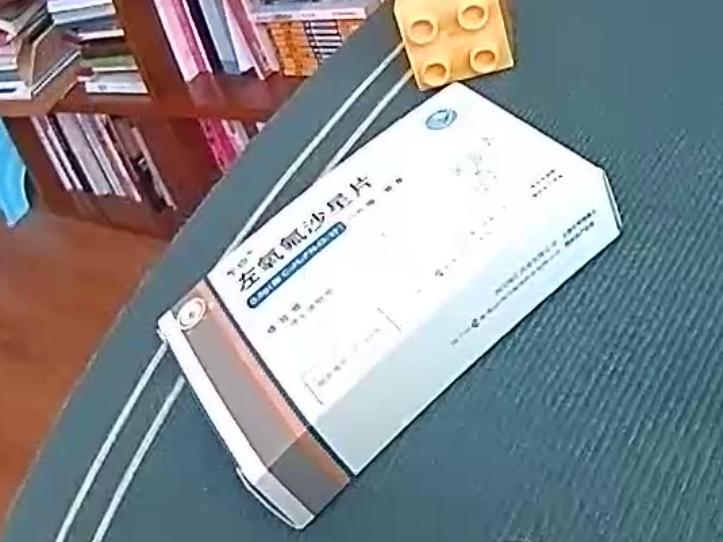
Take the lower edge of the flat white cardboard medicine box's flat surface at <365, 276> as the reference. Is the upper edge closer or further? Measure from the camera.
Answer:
further
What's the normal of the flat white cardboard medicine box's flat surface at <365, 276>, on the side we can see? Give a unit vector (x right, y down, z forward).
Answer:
(-0.39, -0.64, -0.66)
